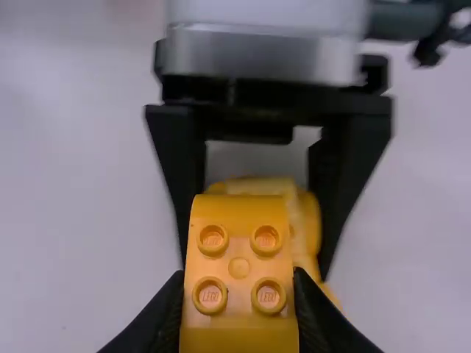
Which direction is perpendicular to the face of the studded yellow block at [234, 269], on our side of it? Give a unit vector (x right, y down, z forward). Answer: (-0.02, -0.53, -0.85)
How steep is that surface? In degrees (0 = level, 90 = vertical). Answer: 6°
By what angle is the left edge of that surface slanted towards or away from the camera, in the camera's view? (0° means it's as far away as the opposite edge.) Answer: away by 1°
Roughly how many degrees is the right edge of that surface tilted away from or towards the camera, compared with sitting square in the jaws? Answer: 0°
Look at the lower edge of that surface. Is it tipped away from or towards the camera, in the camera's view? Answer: towards
